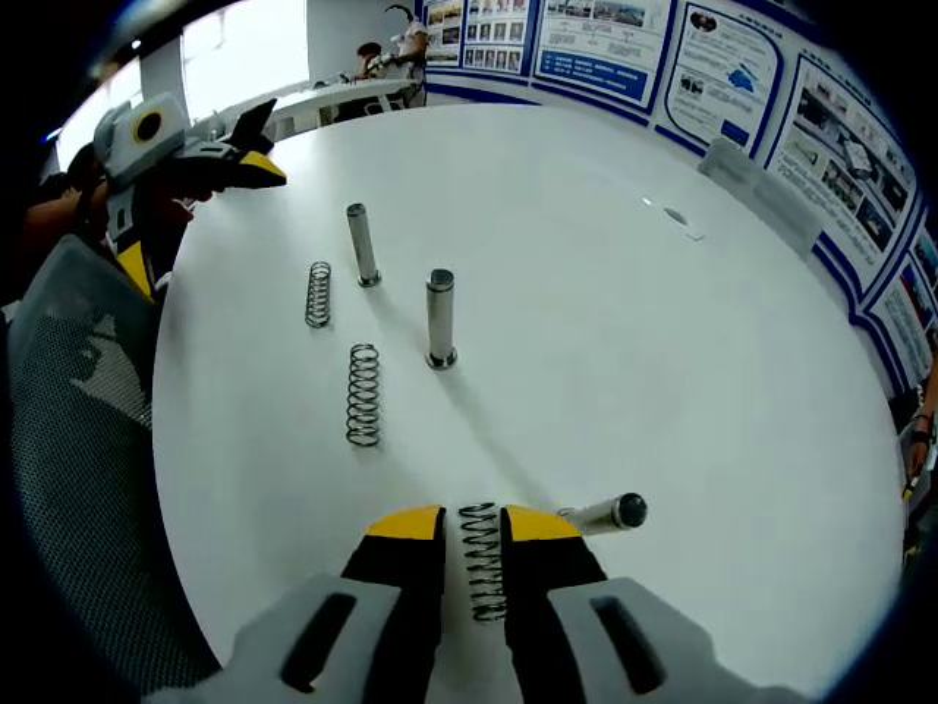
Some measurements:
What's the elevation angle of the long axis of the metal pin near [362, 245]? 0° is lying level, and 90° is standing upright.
89°
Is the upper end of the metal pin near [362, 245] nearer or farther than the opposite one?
nearer
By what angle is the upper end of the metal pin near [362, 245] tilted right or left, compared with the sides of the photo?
12° left
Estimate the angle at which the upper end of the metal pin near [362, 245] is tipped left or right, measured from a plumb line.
0°
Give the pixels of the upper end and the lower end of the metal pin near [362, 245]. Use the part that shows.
[355, 203] and [371, 286]
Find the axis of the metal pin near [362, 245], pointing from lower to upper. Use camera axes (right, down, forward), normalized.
(0.06, -0.56, -0.83)
